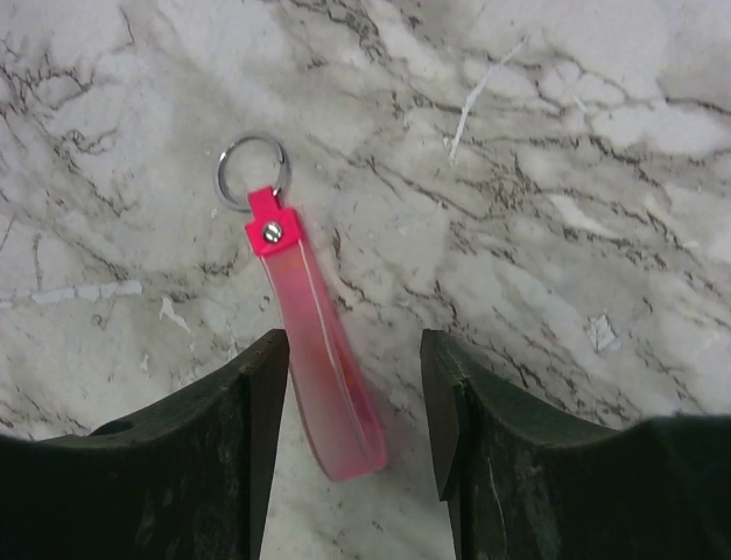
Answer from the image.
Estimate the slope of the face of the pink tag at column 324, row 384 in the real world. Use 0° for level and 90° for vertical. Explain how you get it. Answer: Normal (right, down, forward): x=-0.33, y=0.07, z=-0.94
Up: x=-0.31, y=0.04, z=-0.95
Result: 2 degrees
